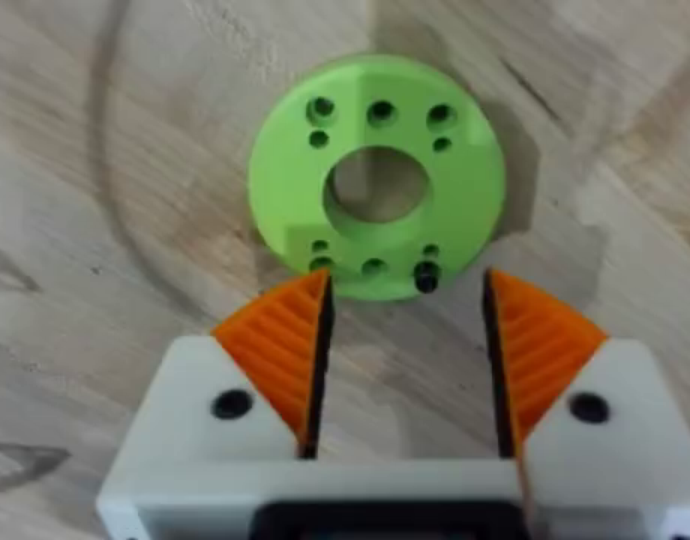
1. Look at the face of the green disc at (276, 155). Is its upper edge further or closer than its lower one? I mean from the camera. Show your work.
Normal (right, down, forward): x=-0.06, y=0.53, z=-0.85
Result: Closer
